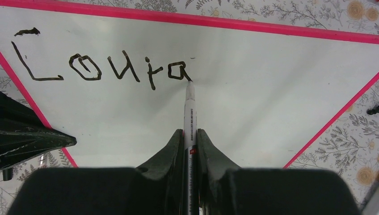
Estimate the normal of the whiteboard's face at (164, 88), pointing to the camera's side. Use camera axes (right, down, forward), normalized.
(0.03, 0.73, -0.68)
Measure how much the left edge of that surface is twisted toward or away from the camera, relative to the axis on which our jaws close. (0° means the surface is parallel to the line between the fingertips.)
toward by 2°
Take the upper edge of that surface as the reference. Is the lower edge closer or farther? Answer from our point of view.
farther
